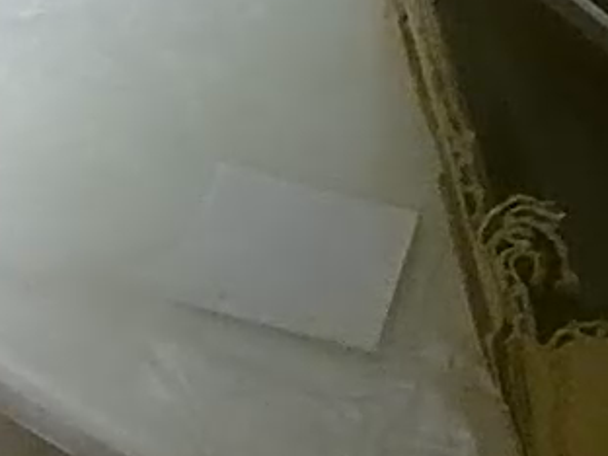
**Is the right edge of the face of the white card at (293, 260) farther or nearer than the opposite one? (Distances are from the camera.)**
Nearer

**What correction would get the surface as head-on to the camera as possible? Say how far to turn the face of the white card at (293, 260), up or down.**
Turn it down by 25 degrees

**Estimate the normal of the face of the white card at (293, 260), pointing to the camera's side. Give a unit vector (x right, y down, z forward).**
x=-0.13, y=-0.44, z=-0.89

